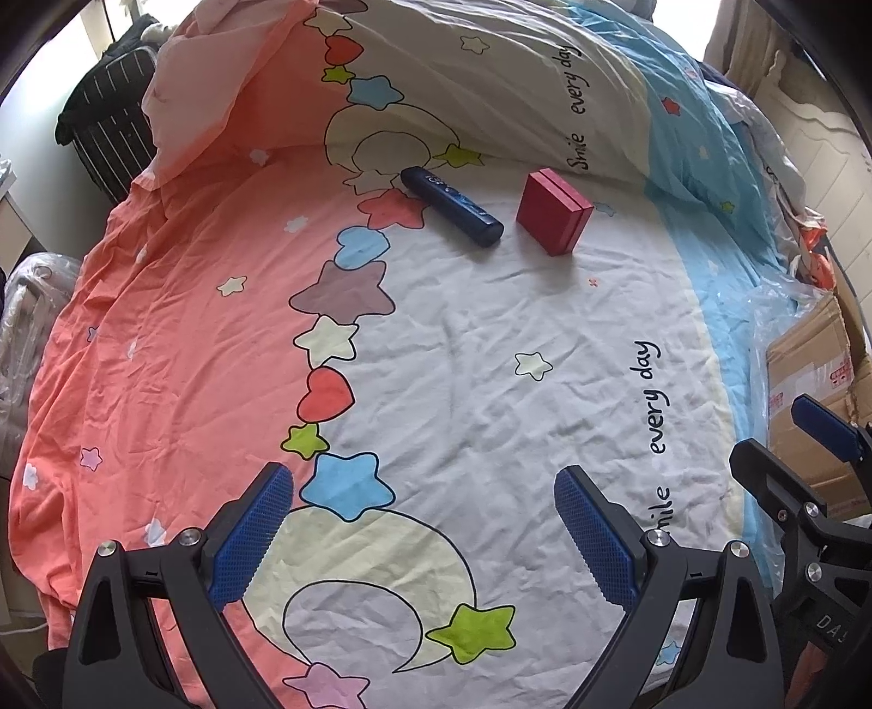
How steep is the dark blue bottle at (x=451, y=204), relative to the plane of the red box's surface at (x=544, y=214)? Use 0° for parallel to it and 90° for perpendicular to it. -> 8 degrees
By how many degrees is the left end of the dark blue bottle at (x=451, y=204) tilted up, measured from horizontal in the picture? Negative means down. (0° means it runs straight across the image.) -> 38
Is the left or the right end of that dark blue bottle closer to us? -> right
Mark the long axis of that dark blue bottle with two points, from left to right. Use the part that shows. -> (x=403, y=168) and (x=497, y=242)
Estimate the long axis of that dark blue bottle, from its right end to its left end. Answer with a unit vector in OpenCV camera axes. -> [-0.62, -0.73, 0.29]
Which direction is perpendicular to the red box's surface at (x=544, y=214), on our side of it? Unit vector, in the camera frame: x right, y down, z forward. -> [-0.86, 0.43, -0.27]
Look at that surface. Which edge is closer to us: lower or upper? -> upper
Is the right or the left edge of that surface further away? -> left
